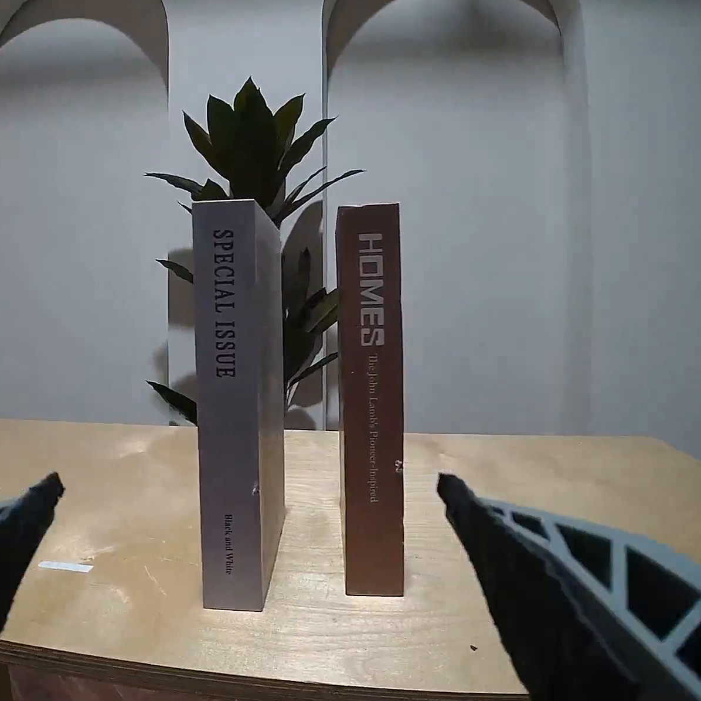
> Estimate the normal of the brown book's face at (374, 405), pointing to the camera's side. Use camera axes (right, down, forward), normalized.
(0.01, 0.09, -1.00)
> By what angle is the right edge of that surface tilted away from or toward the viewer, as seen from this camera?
3° away from the viewer
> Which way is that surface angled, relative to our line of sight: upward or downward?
downward
